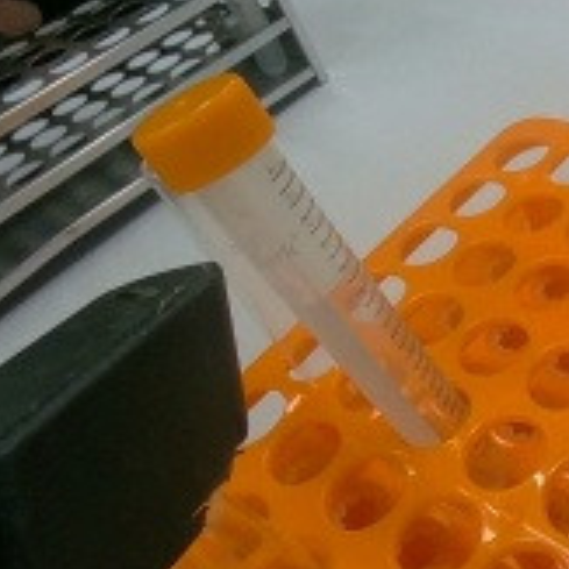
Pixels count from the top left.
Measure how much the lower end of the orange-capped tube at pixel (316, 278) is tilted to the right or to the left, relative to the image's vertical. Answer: right by 39 degrees
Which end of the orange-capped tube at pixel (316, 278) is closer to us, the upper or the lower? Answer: upper
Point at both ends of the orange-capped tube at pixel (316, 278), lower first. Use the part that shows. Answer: (447, 438) and (170, 100)
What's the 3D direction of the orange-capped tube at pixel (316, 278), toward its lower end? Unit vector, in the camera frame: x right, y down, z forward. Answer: (0.57, 0.70, 0.42)
